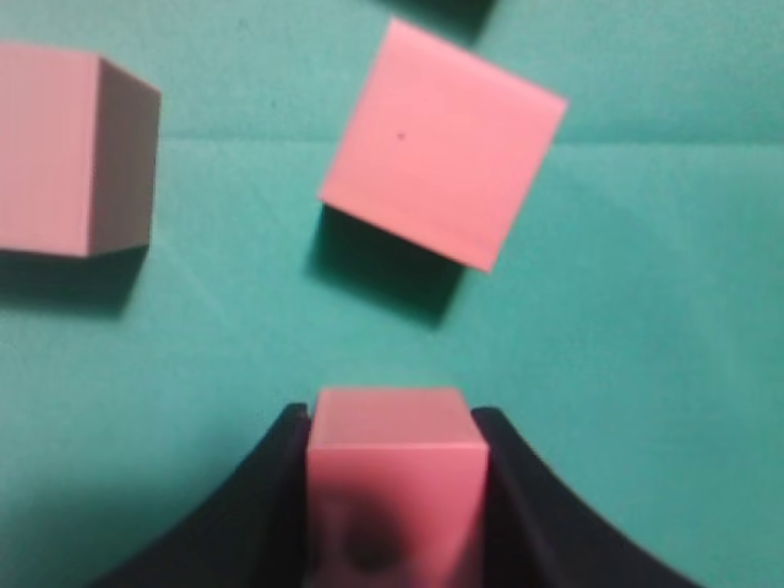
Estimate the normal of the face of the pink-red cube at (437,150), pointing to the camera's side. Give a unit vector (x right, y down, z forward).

[0.05, 0.15, -0.99]

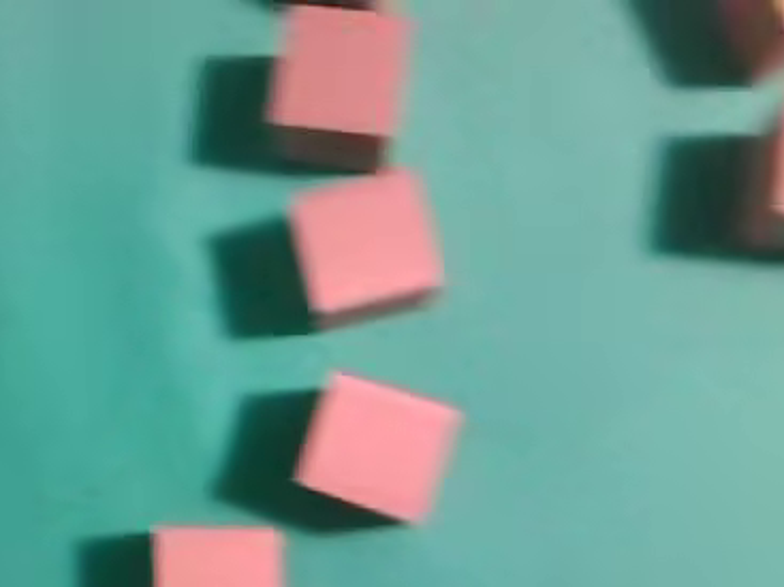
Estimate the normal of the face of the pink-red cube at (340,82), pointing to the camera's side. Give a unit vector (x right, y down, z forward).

[0.05, -0.23, -0.97]

